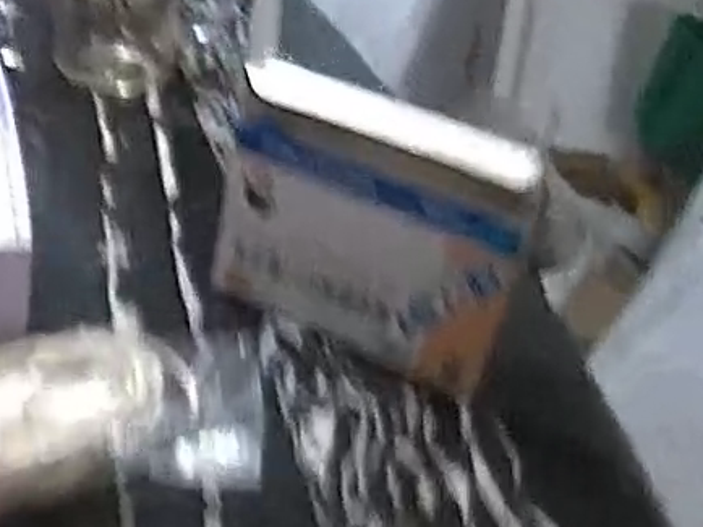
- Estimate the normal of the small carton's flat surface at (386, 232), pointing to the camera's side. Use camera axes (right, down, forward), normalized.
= (-0.31, 0.36, -0.88)
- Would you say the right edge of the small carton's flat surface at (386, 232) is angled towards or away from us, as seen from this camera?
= Towards
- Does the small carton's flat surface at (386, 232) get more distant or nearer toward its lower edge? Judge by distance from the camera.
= More distant
